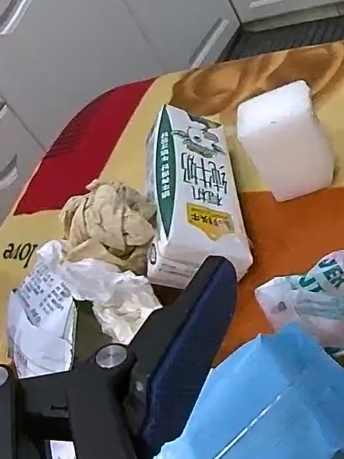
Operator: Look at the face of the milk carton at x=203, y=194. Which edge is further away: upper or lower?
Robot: upper
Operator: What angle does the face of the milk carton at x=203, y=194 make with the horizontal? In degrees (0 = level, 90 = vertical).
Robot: 56 deg
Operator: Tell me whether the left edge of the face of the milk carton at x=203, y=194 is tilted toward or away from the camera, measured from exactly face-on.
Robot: toward
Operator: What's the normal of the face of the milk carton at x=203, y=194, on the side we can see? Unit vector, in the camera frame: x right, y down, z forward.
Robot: x=0.37, y=-0.63, z=-0.68
